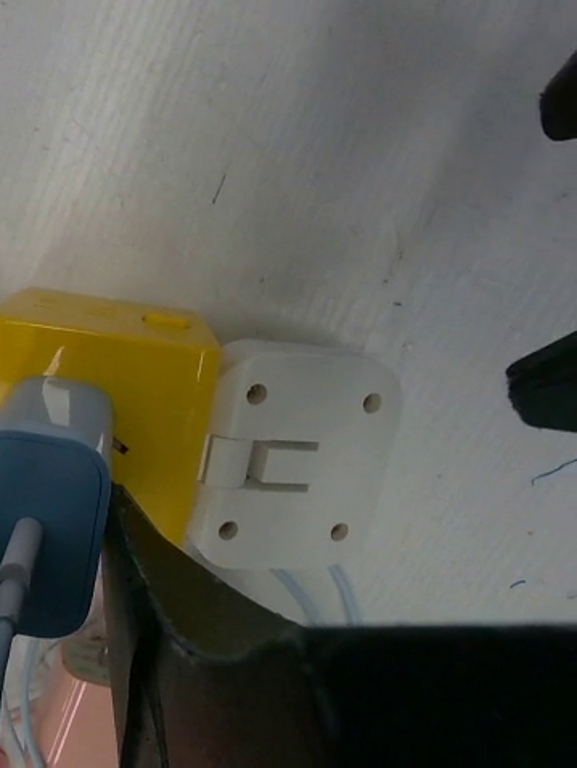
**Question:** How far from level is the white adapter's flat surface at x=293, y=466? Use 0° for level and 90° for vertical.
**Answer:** 19 degrees

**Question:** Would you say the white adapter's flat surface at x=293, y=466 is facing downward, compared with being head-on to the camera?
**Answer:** yes

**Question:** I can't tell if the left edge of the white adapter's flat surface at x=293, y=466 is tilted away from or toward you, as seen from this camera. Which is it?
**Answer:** toward

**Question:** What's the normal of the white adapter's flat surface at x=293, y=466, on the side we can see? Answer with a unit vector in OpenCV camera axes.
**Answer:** (0.49, 0.29, -0.82)

